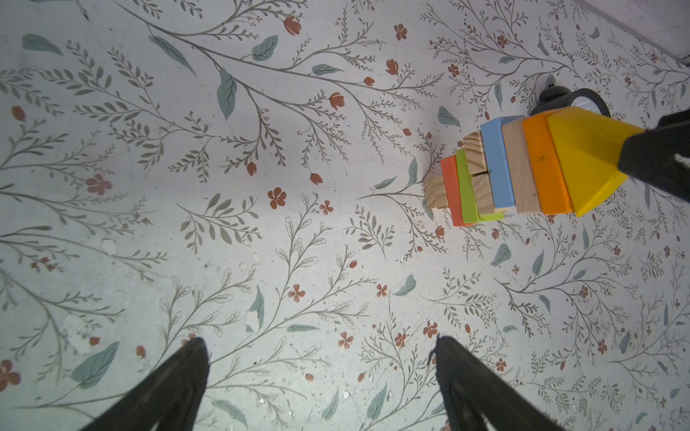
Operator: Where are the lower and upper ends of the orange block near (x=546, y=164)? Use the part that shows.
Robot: (x=558, y=214) and (x=533, y=115)
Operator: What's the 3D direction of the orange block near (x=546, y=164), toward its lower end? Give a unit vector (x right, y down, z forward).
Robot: (0.24, 0.97, 0.01)
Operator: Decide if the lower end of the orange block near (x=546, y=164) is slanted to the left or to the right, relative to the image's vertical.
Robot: To the right
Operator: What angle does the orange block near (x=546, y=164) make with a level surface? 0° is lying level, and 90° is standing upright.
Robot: 2°
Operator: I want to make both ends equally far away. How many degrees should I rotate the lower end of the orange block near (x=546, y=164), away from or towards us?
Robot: Turn it towards us by 1°
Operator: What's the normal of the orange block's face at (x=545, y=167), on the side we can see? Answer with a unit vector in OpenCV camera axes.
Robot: (-0.89, 0.22, -0.40)
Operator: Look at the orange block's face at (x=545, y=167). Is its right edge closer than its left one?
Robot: Yes
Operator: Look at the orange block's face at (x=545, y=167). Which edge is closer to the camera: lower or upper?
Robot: The upper edge
